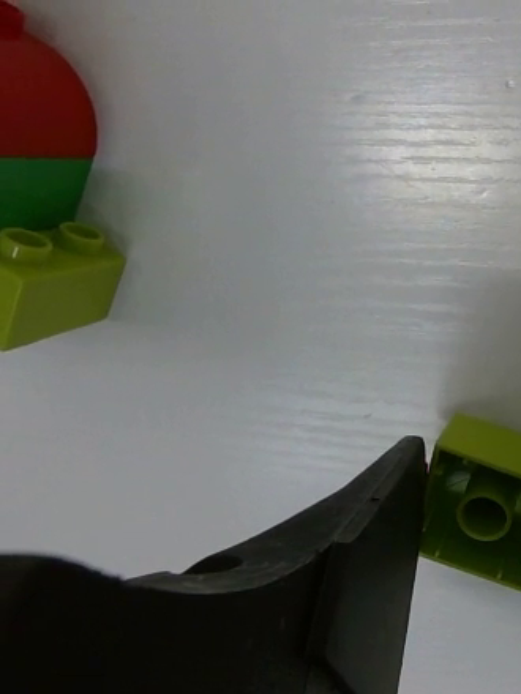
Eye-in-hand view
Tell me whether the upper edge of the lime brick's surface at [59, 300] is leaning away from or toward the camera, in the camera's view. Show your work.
Normal (right, down, forward): [0.81, 0.50, -0.30]
Result: toward the camera

